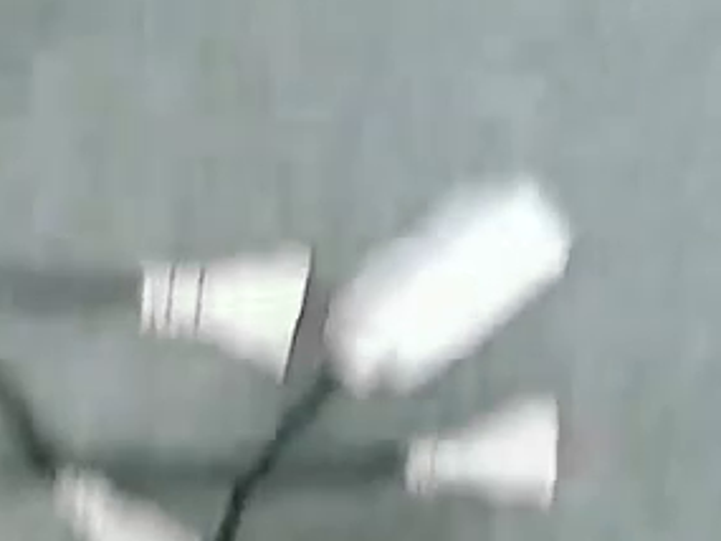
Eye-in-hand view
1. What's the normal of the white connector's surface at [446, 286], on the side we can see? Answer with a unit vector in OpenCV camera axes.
(0.51, 0.07, -0.86)
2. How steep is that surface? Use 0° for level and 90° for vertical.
0 degrees.
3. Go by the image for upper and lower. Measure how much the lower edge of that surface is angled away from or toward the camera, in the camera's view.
Away from the camera by 6 degrees.
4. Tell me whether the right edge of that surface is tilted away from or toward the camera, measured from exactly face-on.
Away from the camera.
